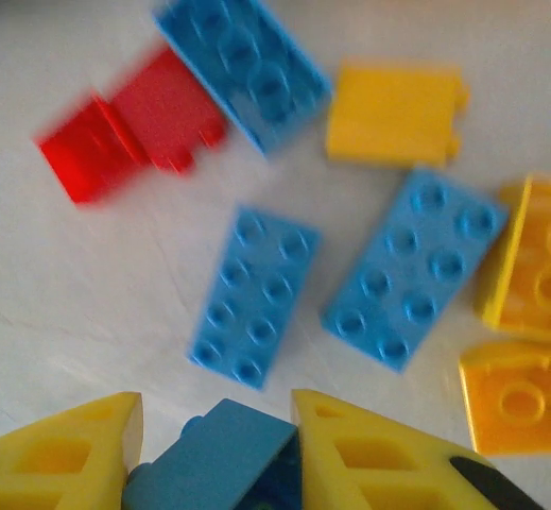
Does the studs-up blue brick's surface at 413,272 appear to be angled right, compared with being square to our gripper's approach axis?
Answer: no
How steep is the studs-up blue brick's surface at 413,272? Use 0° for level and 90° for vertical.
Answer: 2°
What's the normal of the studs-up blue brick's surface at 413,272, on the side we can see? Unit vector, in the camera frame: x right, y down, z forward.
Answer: x=-0.11, y=0.06, z=-0.99
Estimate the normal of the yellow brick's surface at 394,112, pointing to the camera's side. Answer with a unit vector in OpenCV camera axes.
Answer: x=-0.09, y=0.09, z=-0.99
